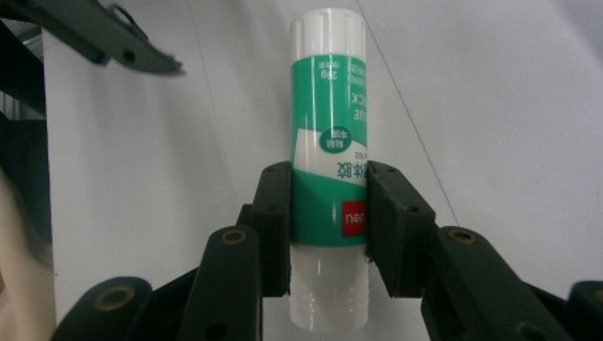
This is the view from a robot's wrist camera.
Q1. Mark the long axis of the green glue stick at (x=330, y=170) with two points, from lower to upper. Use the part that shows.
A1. (x=327, y=332) and (x=332, y=8)

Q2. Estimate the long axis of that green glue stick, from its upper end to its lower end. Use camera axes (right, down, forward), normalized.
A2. (-0.01, 1.00, 0.01)

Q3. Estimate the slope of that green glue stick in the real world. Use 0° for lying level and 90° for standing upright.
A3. 14 degrees

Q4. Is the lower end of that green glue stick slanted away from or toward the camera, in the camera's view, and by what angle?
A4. 0 degrees

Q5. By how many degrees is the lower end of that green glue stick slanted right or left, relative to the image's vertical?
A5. 1 degree left

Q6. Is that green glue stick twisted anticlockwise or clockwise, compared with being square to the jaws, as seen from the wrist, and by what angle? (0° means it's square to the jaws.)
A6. 1 degree clockwise

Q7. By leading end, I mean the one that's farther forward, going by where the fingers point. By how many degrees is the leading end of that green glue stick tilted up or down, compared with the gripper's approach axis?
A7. 73 degrees up

